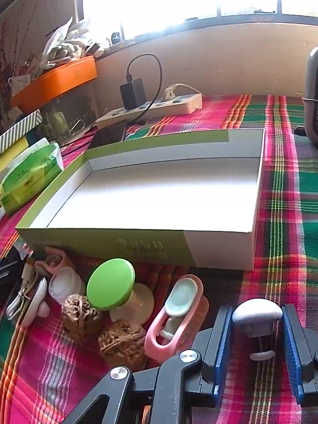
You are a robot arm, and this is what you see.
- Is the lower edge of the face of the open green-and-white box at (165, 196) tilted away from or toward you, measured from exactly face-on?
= Toward me.
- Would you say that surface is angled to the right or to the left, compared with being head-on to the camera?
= To the left.
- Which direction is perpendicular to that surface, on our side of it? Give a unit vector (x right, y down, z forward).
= [-0.32, -0.74, -0.60]
